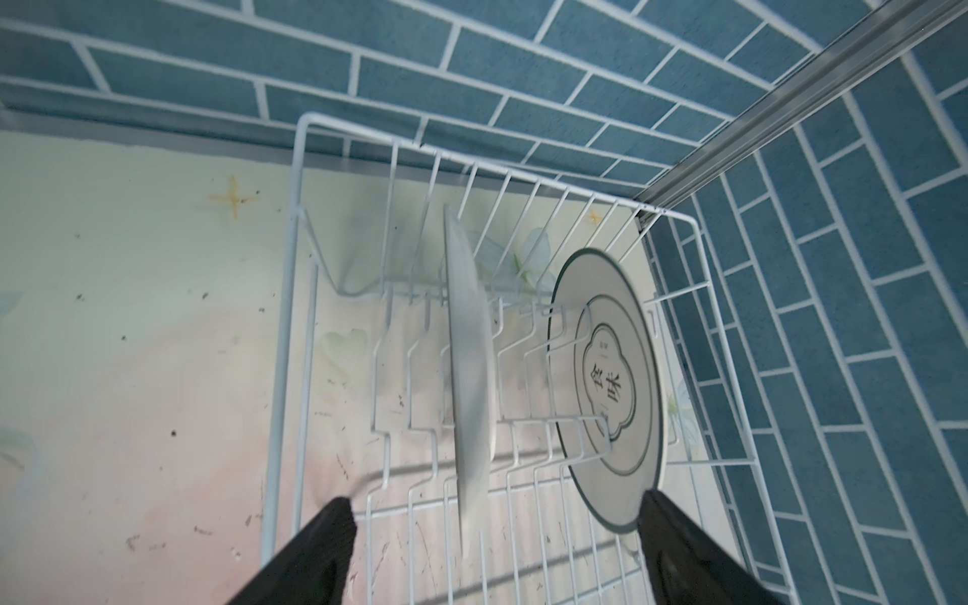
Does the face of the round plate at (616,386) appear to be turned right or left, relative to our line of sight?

left

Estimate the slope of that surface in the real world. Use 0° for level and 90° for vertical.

72°

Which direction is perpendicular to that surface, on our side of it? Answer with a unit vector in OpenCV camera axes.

[-0.99, 0.03, -0.13]

